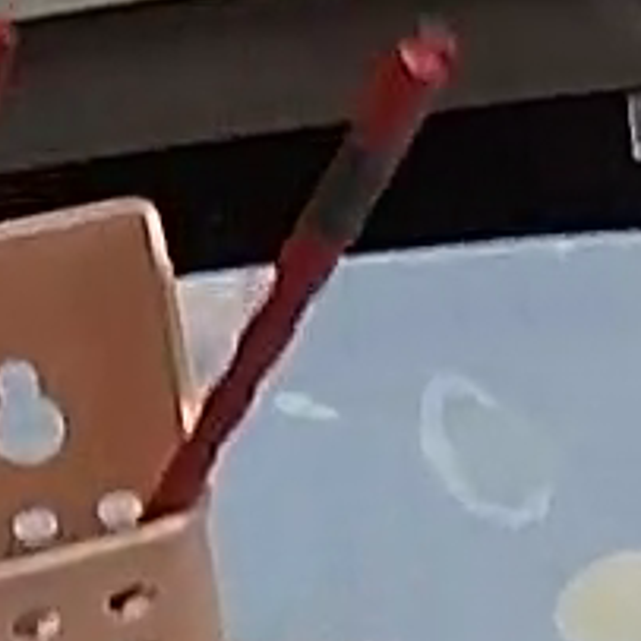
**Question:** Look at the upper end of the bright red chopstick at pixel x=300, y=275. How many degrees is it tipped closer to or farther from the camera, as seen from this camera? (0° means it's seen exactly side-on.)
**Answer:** closer by 41 deg

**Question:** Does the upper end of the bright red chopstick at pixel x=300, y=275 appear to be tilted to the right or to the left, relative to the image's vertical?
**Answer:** right

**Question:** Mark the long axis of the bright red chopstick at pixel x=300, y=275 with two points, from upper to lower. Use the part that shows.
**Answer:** x=441, y=23 and x=154, y=525

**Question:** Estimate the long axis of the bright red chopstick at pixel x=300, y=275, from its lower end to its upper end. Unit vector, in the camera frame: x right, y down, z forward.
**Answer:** [0.39, -0.65, -0.65]

